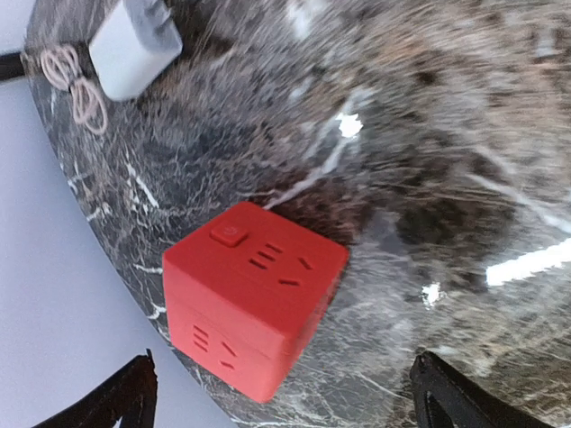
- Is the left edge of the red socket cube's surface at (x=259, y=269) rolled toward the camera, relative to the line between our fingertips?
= yep
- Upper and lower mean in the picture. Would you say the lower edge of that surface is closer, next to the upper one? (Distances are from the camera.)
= yep
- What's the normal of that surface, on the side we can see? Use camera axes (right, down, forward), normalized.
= x=0.21, y=-0.80, z=-0.56
